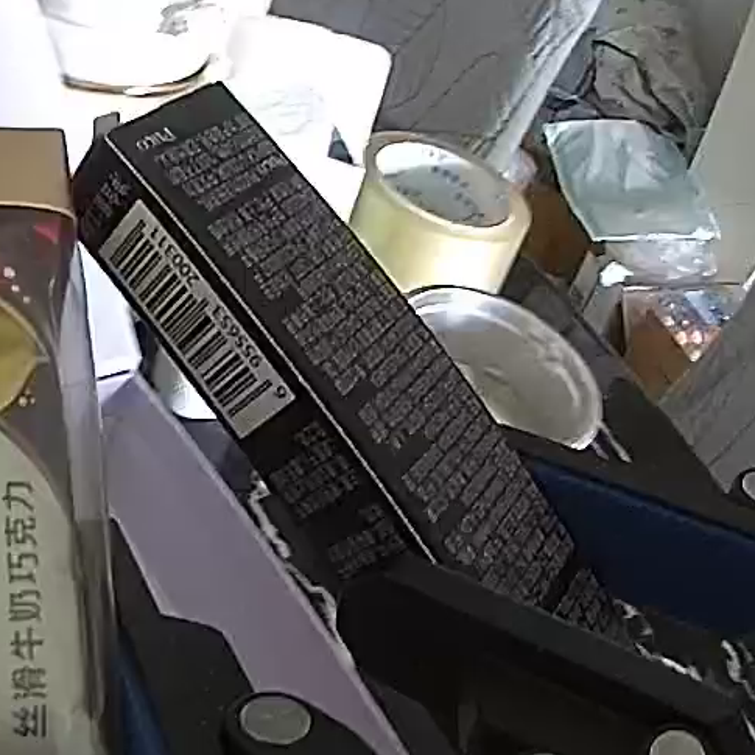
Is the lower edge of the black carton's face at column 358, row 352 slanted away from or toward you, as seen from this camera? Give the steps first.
Normal (right, down, forward): [0.59, -0.42, -0.69]
Result: toward
